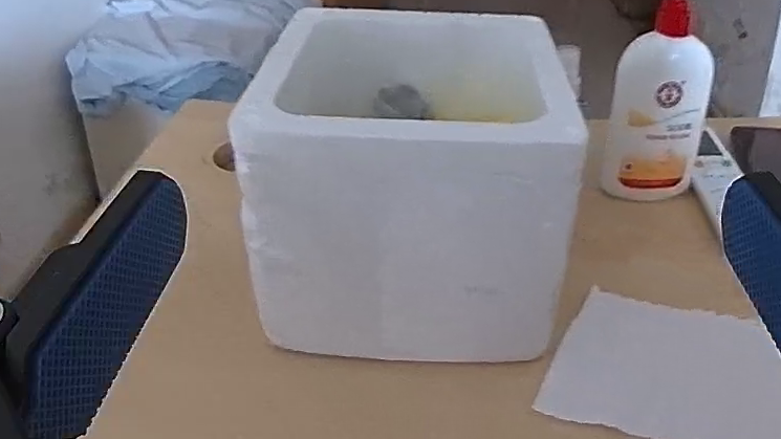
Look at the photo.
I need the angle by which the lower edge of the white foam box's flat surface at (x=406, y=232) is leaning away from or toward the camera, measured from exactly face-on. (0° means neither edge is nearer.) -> away from the camera by 39°
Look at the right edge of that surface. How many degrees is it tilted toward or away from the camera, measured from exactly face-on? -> toward the camera by 4°
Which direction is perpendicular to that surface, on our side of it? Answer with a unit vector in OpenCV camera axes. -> x=-0.08, y=0.61, z=-0.79
